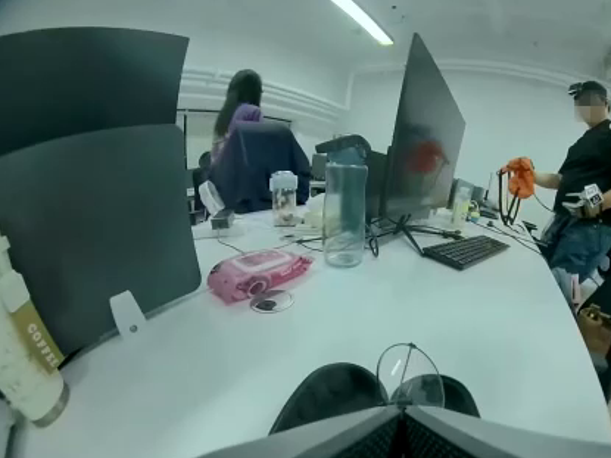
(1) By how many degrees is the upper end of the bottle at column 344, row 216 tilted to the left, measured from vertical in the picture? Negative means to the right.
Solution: -1
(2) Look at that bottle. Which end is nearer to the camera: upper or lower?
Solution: upper
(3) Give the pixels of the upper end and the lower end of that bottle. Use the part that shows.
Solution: column 345, row 164 and column 343, row 265
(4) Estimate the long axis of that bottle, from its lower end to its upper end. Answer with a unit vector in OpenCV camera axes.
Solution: [-0.04, -0.98, -0.20]
